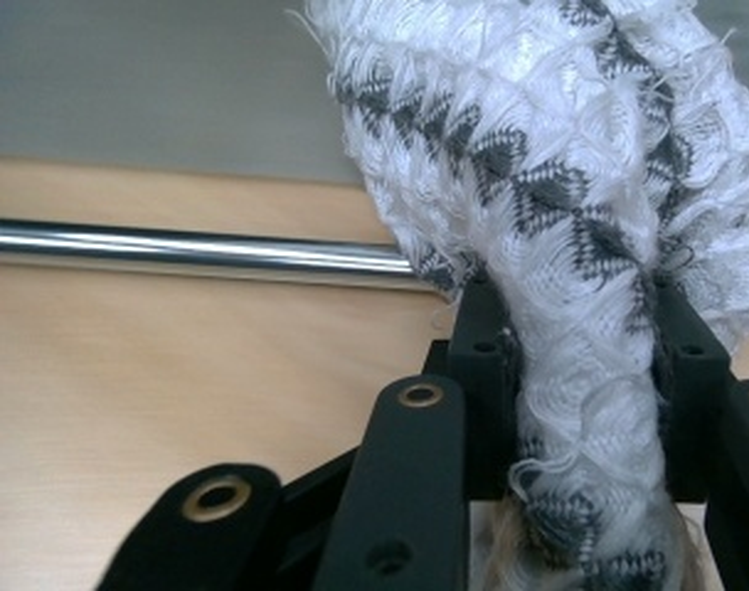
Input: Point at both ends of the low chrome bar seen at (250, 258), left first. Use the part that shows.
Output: (0, 238) and (431, 272)
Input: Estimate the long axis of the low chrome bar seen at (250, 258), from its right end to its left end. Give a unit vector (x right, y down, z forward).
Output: (-0.97, -0.08, 0.24)
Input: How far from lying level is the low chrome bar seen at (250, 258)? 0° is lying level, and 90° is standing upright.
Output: 2 degrees
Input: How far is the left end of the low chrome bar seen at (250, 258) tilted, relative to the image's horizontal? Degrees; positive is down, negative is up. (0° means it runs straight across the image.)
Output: -4
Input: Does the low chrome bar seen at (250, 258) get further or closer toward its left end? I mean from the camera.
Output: further
